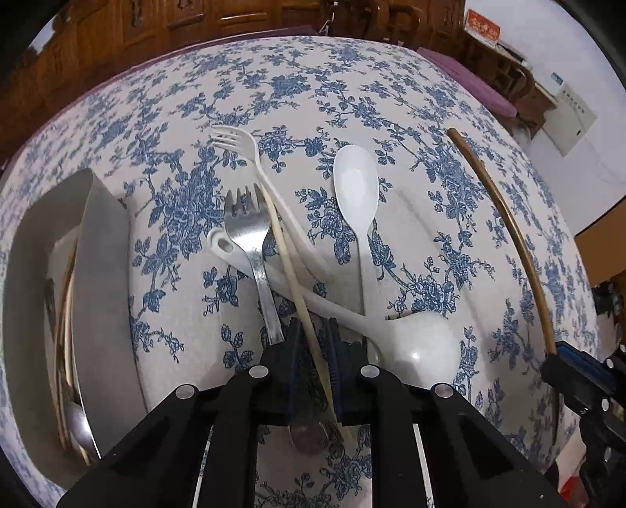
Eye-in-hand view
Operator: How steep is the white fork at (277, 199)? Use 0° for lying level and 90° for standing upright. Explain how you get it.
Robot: Ends: lower (326, 283); upper (227, 116)
Axis, upper to lower (right, down, forward): x=0.48, y=0.81, z=-0.33
Up: x=0.09, y=-0.41, z=-0.91
Result: 0 deg
